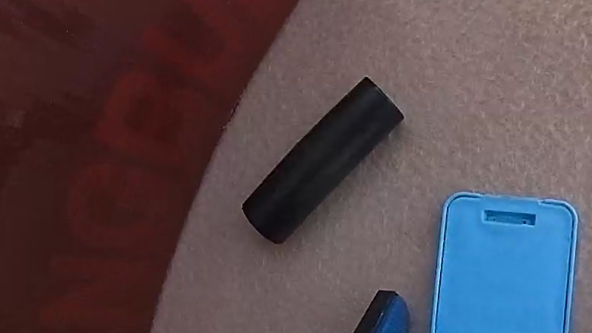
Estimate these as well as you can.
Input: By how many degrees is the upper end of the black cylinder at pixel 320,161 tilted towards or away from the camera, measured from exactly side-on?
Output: towards the camera by 8°
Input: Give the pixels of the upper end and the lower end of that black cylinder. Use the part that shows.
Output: 387,96 and 257,230
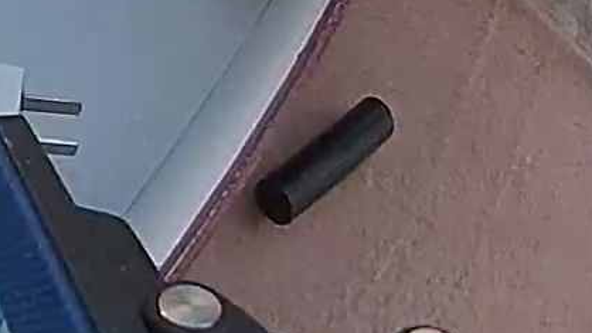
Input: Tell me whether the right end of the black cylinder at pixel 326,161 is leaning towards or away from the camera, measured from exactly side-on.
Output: away from the camera
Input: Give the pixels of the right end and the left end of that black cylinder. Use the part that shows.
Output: 388,108 and 262,213
